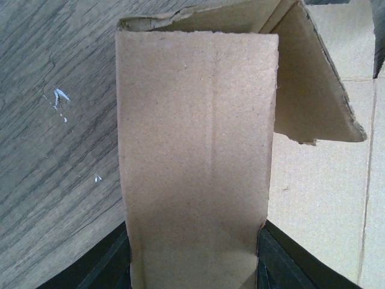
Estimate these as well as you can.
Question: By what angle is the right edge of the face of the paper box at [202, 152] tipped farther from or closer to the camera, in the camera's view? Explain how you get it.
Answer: Normal (right, down, forward): (0.05, 0.16, -0.99)
Result: farther from the camera by 5°

